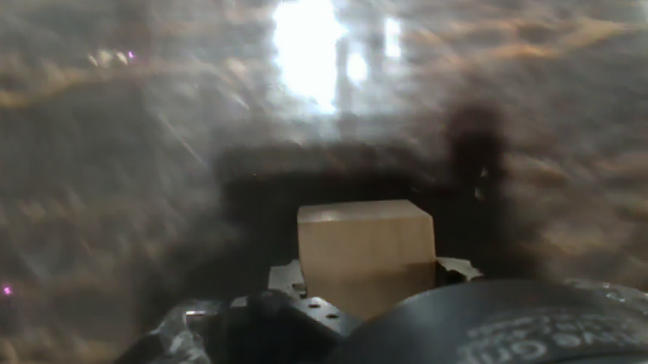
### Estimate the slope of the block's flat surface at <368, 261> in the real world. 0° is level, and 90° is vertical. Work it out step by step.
Normal (right, down, forward): x=0.05, y=0.01, z=-1.00
Up: x=0.08, y=0.16, z=-0.98
Result: 9°

